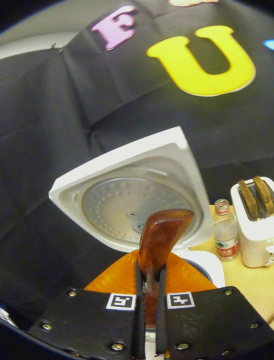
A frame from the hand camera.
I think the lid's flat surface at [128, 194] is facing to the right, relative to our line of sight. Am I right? no
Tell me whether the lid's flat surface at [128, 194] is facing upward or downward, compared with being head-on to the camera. downward
